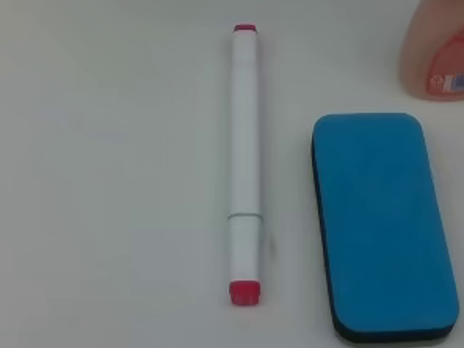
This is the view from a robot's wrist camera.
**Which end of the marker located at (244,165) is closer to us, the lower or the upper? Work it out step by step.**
Ends: lower (245,304); upper (244,25)
Axis, upper to lower (right, down, forward): x=0.00, y=0.80, z=-0.60
Result: lower

